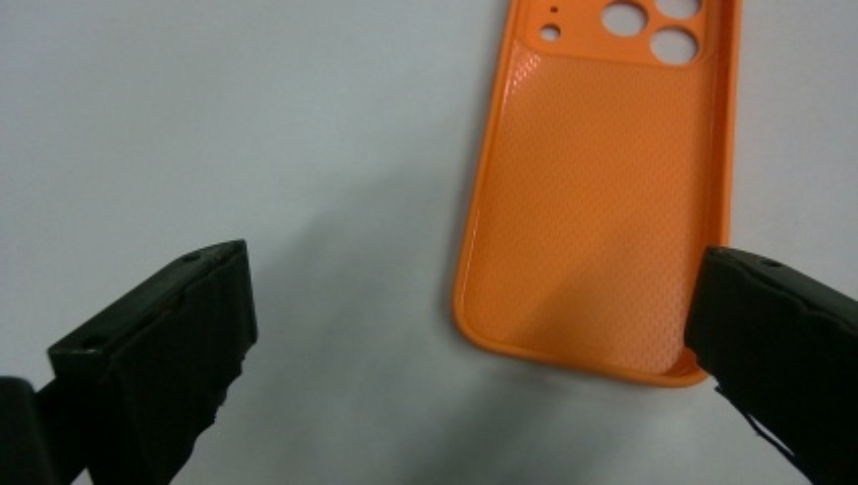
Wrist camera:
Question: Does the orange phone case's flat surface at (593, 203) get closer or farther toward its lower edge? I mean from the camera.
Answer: closer

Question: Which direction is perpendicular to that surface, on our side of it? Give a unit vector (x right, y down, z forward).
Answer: [-0.09, -0.27, -0.96]

